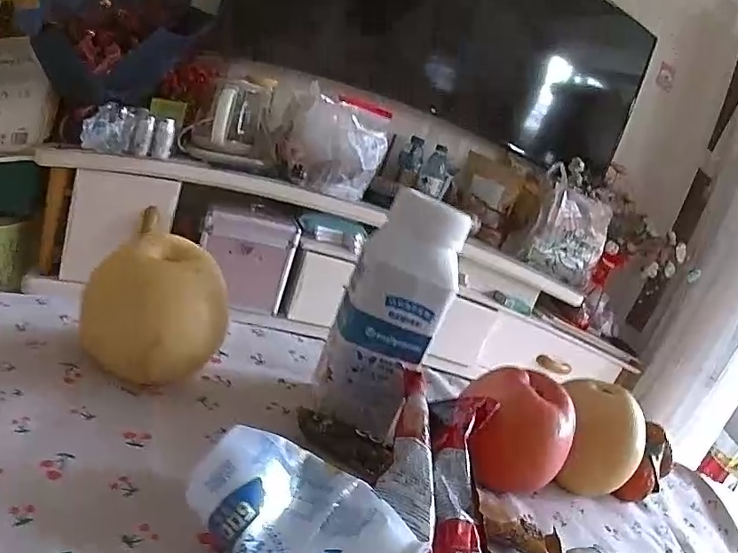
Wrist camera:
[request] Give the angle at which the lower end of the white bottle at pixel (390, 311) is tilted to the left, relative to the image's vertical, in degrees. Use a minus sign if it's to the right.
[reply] 25
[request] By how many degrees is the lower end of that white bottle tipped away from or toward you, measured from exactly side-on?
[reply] 8 degrees away
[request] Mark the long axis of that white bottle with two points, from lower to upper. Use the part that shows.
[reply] (338, 421) and (441, 202)
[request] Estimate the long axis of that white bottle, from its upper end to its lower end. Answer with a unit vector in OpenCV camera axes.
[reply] x=-0.41, y=0.91, z=0.09
